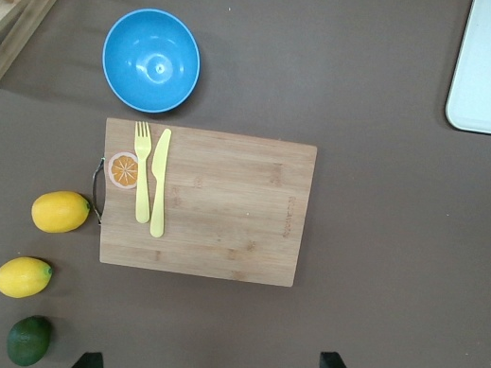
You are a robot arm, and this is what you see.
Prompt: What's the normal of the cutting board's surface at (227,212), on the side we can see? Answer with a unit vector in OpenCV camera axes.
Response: (0.02, 0.13, -0.99)

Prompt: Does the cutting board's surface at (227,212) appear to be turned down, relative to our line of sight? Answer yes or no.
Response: Yes

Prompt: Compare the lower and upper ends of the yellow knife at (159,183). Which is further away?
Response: Lower

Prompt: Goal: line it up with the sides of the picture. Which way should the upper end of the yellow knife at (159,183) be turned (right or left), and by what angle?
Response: Turn it 3 degrees left

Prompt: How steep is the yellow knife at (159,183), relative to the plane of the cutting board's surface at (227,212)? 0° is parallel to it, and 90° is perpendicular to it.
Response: 0 degrees

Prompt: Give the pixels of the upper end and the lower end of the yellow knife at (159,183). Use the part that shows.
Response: (162,128) and (157,237)

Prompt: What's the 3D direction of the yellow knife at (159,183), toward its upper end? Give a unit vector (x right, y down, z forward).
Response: (0.10, -0.99, -0.13)

